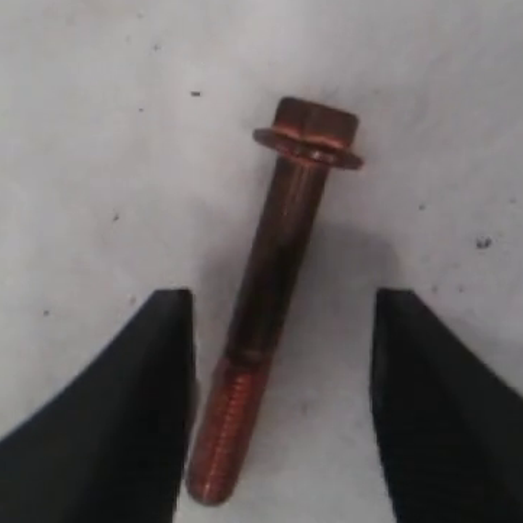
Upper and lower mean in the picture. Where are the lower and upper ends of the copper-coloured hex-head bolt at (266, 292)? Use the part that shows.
(206, 504) and (320, 104)

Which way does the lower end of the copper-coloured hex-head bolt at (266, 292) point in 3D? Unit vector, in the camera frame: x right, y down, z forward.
[-0.27, 0.93, 0.23]

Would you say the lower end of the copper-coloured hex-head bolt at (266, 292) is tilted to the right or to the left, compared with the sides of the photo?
Left

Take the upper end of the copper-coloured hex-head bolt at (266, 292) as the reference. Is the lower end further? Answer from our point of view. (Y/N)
Y

